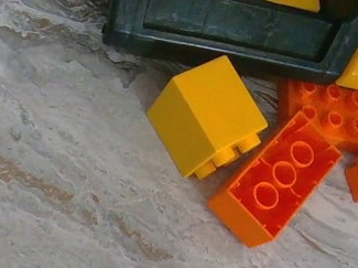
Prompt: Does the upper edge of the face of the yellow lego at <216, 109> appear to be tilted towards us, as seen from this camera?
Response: No

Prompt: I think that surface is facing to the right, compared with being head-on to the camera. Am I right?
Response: Yes

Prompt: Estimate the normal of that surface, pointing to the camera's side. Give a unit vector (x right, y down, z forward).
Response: x=0.40, y=-0.43, z=-0.81

